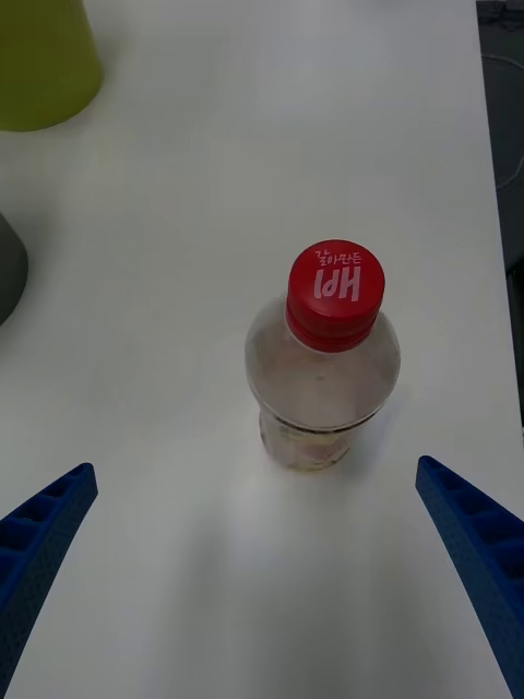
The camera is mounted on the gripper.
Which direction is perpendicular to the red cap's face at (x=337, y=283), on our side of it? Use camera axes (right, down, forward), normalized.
x=-0.12, y=-0.34, z=-0.93

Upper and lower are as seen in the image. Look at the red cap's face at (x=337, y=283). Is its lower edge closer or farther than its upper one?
Closer

